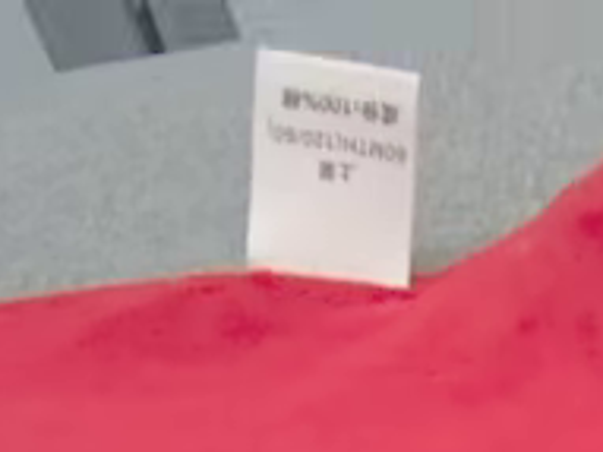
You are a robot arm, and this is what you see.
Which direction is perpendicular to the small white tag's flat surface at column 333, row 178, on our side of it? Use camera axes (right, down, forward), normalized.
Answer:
(-0.14, -0.02, -0.99)
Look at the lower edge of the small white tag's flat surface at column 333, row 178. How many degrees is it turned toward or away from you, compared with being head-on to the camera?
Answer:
3 degrees toward.
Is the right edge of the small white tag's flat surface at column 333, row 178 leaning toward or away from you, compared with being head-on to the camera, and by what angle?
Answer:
7 degrees toward.
